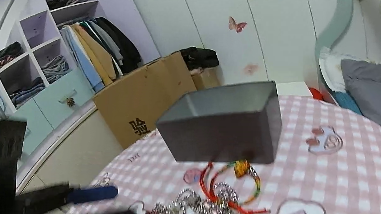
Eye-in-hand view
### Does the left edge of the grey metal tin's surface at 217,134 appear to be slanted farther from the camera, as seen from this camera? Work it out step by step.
Normal (right, down, forward): (-0.44, 0.48, -0.76)
Result: yep

